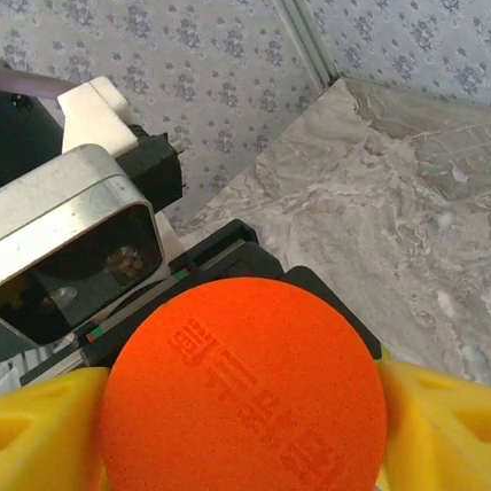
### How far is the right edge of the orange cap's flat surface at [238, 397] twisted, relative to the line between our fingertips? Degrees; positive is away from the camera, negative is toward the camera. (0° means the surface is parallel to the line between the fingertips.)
0

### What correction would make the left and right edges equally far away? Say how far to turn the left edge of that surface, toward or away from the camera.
Turn it 1° toward the camera

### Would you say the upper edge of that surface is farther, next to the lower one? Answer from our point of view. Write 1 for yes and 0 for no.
1

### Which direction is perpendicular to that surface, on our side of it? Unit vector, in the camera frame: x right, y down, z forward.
x=0.00, y=-0.46, z=-0.89

